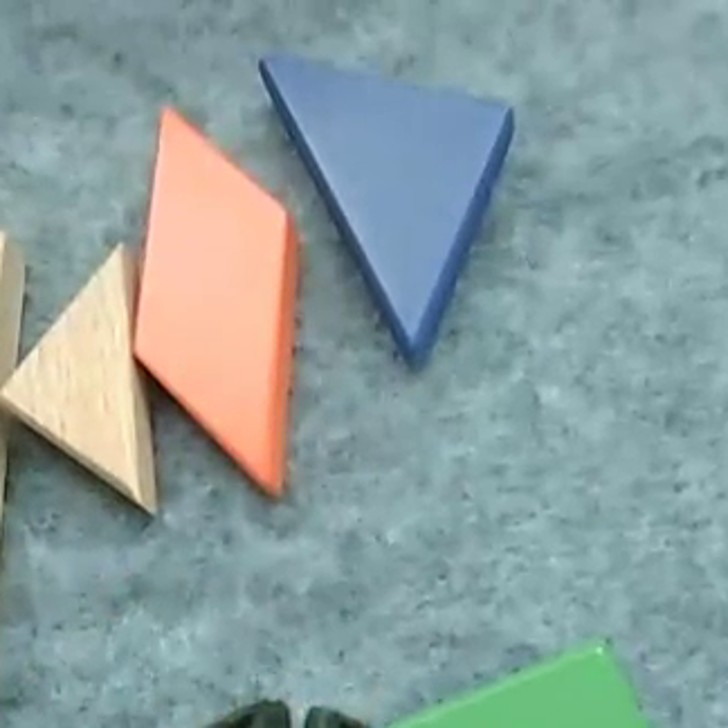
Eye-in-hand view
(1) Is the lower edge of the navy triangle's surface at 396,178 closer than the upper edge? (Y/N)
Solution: Y
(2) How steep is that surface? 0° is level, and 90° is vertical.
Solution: 1 degree.
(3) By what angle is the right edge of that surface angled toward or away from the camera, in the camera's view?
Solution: 8 degrees toward the camera.
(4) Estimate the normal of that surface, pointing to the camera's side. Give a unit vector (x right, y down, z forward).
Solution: (-0.14, -0.45, -0.88)
